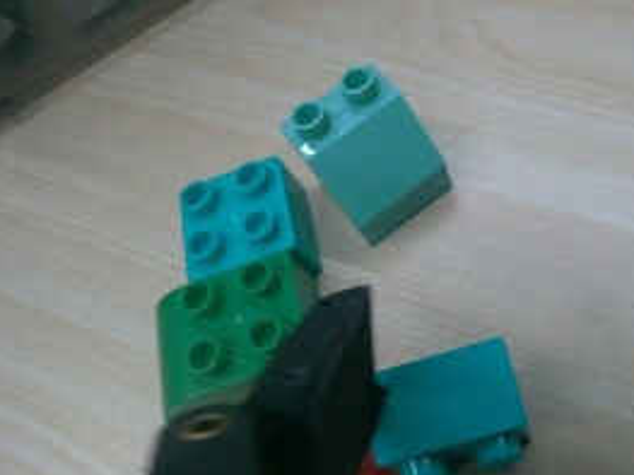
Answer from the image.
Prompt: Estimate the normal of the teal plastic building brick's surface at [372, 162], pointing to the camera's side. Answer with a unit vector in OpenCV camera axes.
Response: x=0.06, y=0.20, z=-0.98

